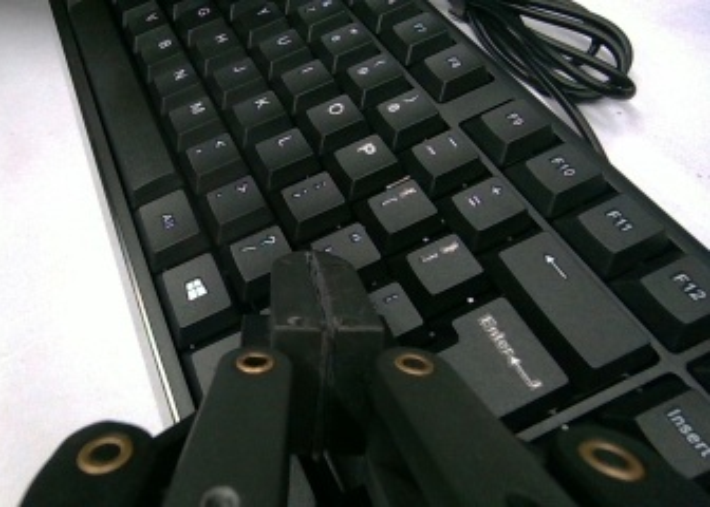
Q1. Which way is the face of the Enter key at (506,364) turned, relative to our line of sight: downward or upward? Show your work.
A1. Normal (right, down, forward): x=0.01, y=-0.47, z=-0.88
Result: Upward.

